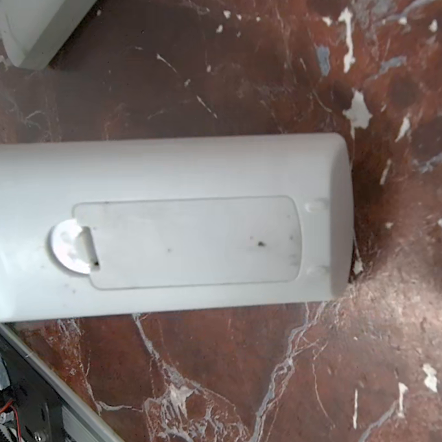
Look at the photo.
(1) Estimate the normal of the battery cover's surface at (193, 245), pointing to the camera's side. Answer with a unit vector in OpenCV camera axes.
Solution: (-0.18, 0.28, -0.94)
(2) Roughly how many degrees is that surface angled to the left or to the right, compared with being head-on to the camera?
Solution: To the left by 14 deg.
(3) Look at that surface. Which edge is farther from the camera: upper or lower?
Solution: The lower edge.
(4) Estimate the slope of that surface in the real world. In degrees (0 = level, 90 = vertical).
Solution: 39 deg.
